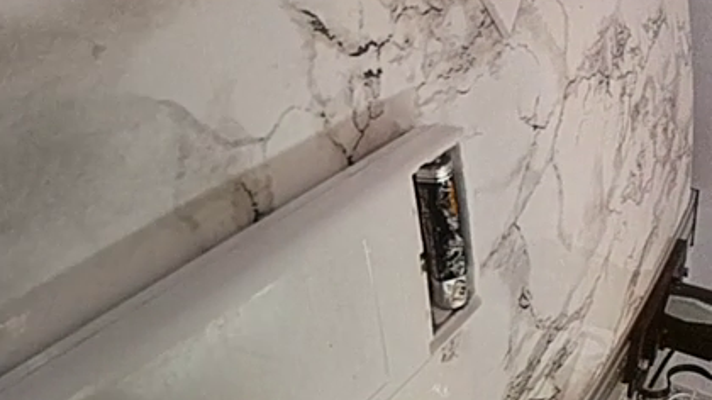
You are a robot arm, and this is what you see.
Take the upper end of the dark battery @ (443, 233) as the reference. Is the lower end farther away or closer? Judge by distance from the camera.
Farther away.
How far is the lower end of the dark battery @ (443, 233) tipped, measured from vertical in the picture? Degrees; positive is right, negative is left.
8
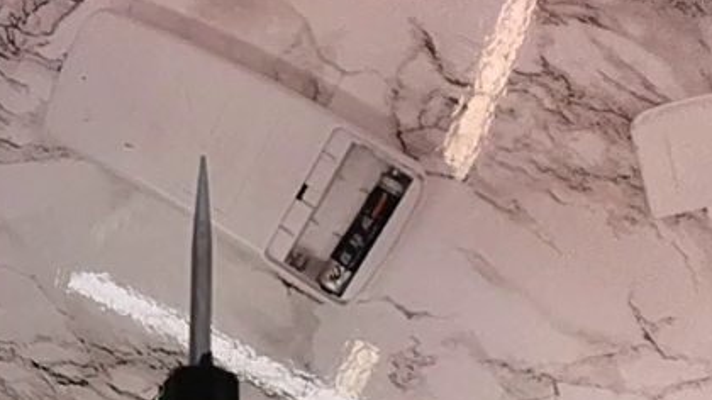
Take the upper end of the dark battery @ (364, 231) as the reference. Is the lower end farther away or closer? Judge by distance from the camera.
Farther away.
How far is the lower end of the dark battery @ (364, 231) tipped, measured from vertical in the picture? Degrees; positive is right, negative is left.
-32
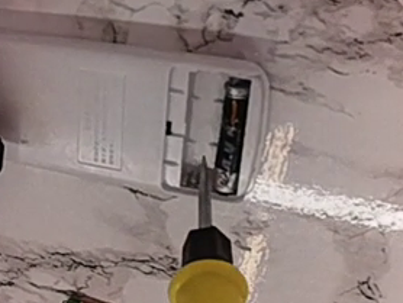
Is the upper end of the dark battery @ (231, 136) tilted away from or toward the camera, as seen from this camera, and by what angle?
18° toward.
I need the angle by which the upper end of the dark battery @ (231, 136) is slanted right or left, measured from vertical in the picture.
7° right.
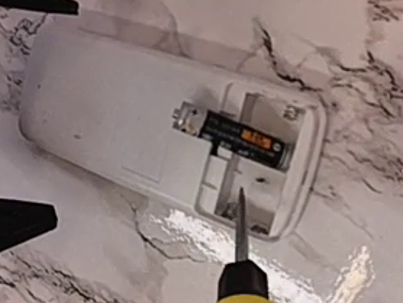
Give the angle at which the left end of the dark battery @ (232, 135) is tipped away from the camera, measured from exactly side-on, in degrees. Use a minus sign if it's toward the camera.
-7
